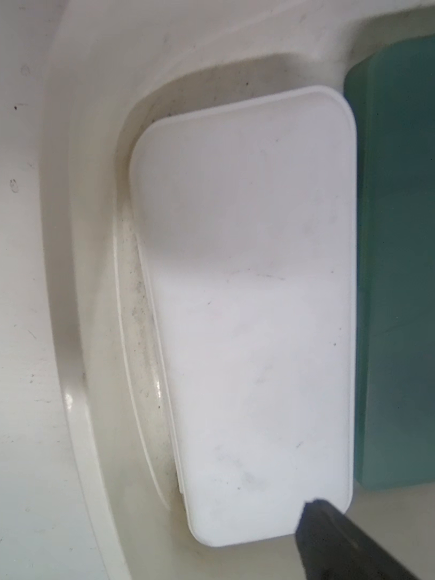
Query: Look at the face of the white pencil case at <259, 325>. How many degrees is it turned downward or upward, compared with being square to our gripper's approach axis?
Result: 10 degrees upward
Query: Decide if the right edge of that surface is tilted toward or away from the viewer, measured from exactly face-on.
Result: away from the viewer
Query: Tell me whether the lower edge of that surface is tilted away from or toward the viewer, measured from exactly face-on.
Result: away from the viewer
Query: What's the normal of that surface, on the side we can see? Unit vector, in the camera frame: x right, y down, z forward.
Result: [0.27, 0.23, -0.94]
